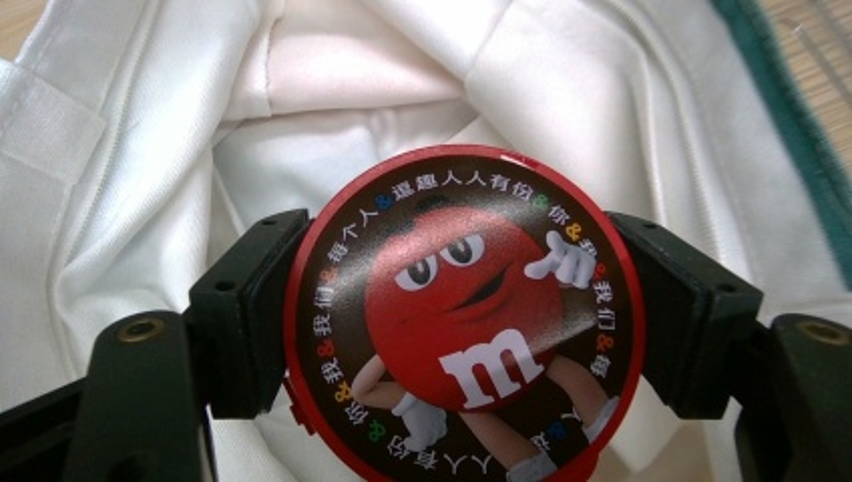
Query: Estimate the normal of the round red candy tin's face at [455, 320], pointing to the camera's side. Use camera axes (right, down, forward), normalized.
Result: [-0.01, -0.14, -0.99]
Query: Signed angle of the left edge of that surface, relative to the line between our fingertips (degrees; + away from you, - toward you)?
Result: 1
